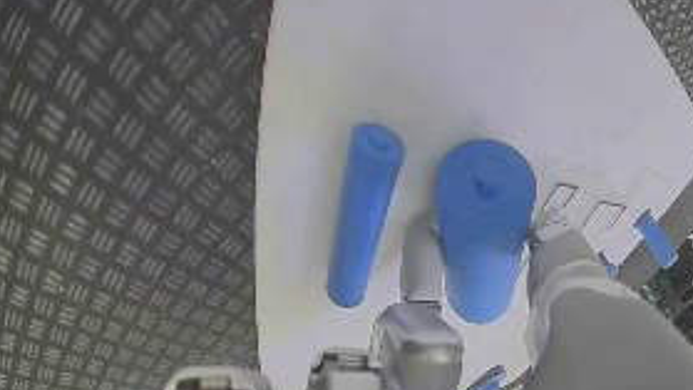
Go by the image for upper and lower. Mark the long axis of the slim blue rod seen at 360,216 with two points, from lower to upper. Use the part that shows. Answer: 343,307 and 381,125
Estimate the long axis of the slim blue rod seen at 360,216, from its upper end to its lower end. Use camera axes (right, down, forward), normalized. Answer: (-0.18, 0.82, 0.54)
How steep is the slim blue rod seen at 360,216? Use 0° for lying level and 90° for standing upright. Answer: 3°
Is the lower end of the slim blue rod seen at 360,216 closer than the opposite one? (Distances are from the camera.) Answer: No
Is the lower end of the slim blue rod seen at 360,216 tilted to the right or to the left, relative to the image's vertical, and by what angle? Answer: To the left by 12°
